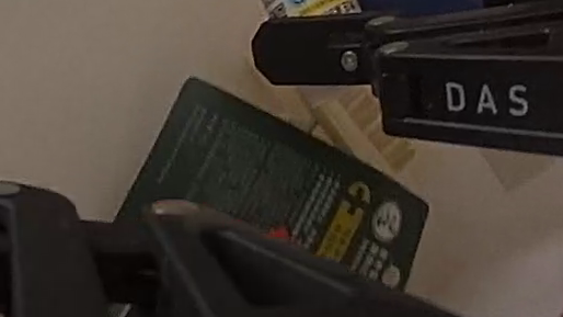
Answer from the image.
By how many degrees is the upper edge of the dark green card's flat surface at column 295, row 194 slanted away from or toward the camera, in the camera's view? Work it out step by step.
Normal (right, down, forward): (0.35, 0.02, -0.94)
Result: 4° toward
